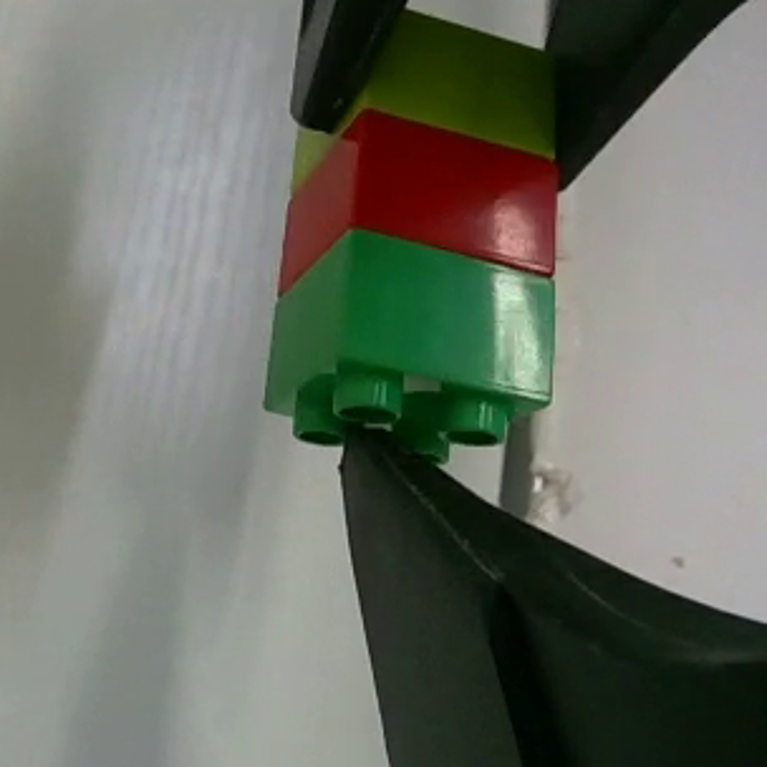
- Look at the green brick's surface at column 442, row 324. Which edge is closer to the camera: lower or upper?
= Lower
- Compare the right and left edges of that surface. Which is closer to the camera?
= Left
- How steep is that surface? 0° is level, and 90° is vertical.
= 16°
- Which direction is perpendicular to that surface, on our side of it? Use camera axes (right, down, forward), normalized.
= [0.35, -0.23, -0.91]
